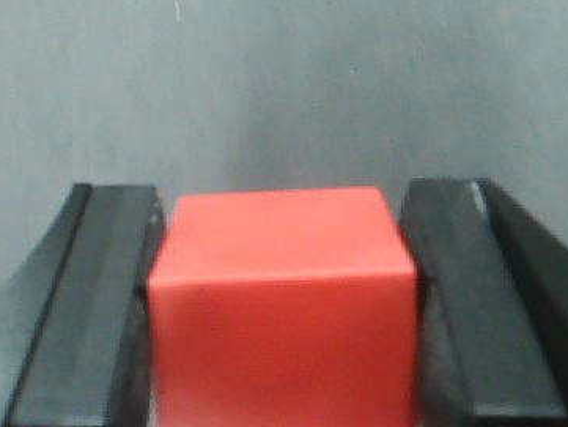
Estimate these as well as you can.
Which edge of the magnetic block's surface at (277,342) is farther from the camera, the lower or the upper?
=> The lower edge.
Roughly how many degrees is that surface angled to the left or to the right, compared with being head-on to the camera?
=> To the right by 1 degree.
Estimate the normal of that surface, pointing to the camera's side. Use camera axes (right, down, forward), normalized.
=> x=0.03, y=0.49, z=-0.87
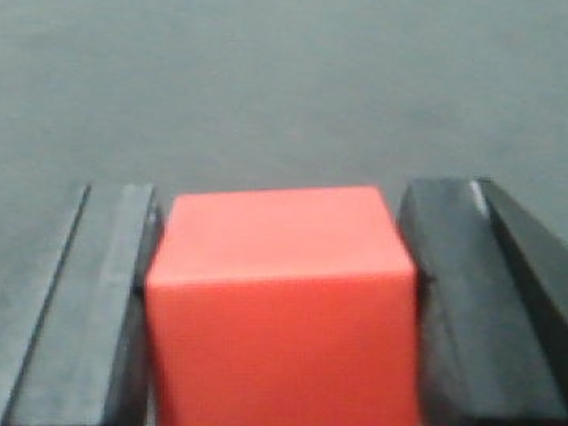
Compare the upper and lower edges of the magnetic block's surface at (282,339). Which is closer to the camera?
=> The upper edge.
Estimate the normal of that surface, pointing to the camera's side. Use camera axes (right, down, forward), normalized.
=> x=-0.01, y=0.38, z=-0.92
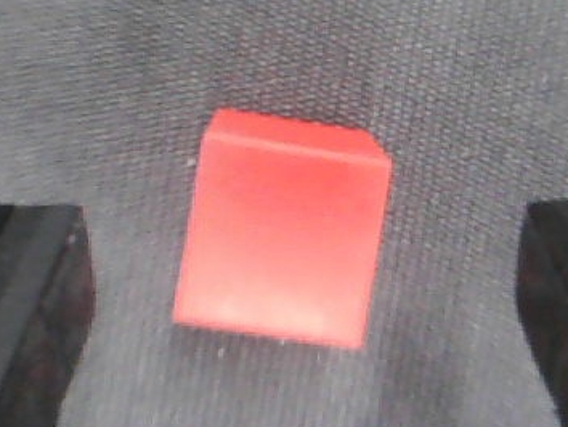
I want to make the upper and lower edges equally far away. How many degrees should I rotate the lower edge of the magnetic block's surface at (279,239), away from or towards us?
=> Turn it towards us by 15 degrees.
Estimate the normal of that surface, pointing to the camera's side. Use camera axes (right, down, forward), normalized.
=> x=0.02, y=0.23, z=-0.97
